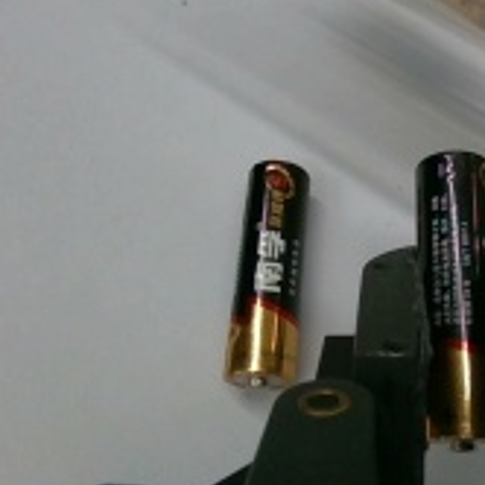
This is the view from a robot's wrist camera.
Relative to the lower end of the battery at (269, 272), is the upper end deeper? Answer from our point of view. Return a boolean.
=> True
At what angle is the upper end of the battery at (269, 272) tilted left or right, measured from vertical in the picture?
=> 5 degrees right.
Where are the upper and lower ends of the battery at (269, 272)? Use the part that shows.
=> (278, 161) and (260, 385)
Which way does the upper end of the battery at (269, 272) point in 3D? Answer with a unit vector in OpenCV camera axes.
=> x=0.09, y=-0.91, z=0.41
